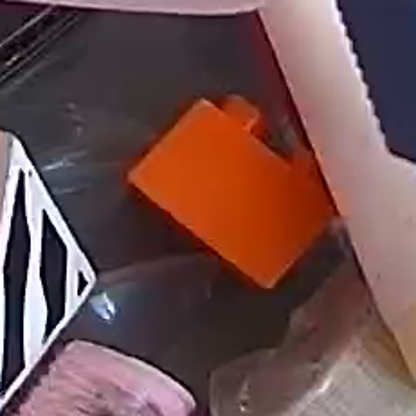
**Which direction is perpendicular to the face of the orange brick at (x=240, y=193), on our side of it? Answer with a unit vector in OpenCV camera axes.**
[0.20, -0.06, -0.98]

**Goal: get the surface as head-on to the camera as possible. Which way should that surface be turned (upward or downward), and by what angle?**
Turn it down by 4 deg

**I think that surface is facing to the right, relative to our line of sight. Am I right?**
Yes

